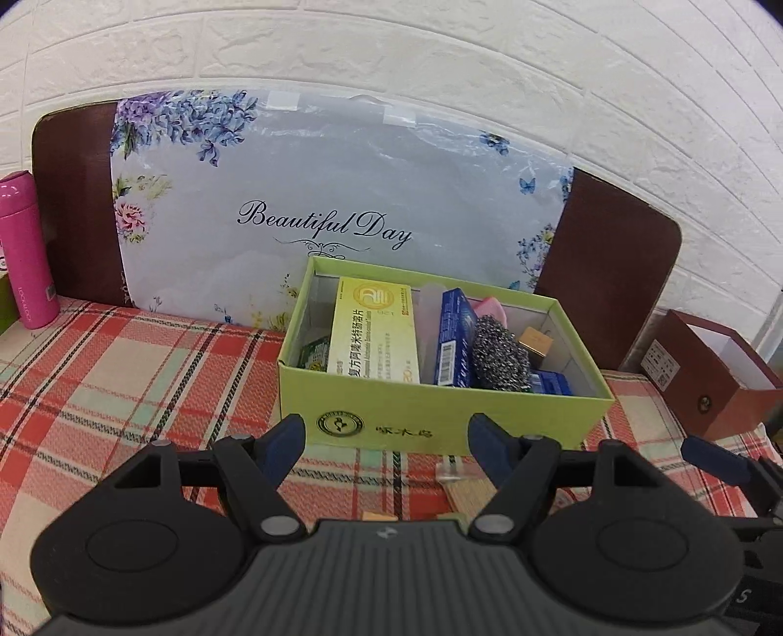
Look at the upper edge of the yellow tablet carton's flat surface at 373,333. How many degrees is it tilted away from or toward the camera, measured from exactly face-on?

46° away from the camera.

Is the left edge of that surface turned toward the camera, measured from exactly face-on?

Yes.

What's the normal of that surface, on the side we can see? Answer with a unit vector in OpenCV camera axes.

[0.19, -0.74, -0.65]

